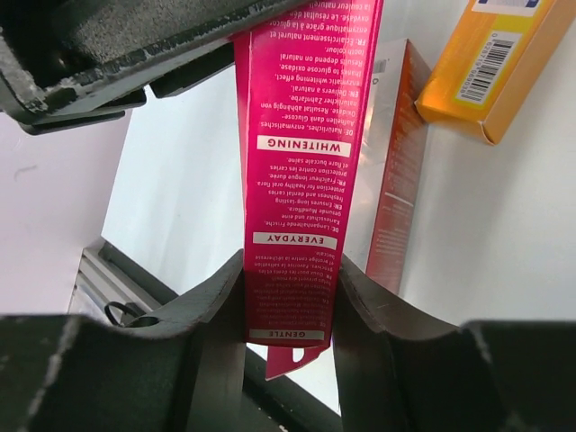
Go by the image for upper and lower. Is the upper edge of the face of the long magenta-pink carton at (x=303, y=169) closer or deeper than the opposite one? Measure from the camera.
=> Closer.
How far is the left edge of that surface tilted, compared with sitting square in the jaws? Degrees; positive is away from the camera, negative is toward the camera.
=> 0
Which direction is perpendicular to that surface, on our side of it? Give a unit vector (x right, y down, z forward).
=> (-0.02, 0.37, -0.93)
